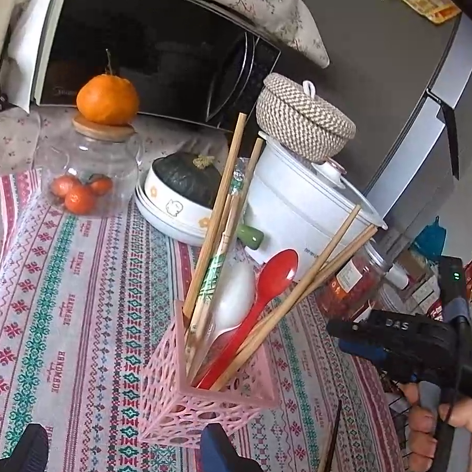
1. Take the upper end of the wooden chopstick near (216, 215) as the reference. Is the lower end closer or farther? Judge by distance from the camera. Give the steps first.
Ends: lower (185, 318); upper (243, 113)
Axis, upper to lower (right, down, forward): (-0.32, 0.91, 0.26)
Result: Farther.
